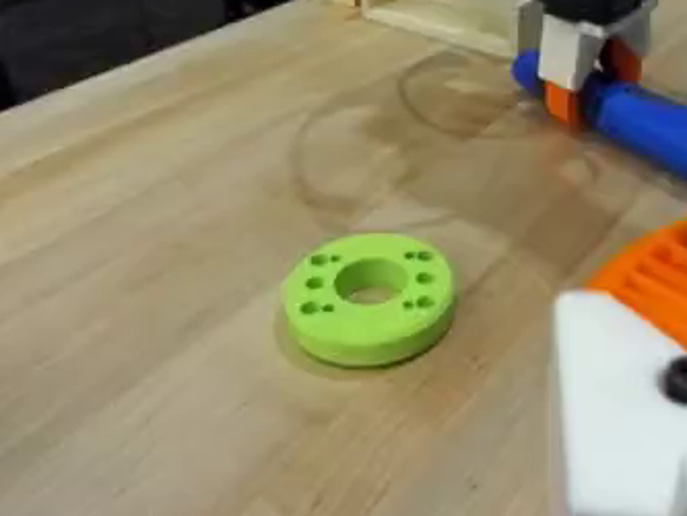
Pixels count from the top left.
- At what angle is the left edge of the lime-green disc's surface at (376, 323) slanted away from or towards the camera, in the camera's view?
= Away by 6°.
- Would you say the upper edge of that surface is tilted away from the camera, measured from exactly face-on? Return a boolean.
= True
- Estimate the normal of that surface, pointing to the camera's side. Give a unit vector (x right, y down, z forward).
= x=-0.10, y=-0.77, z=-0.64
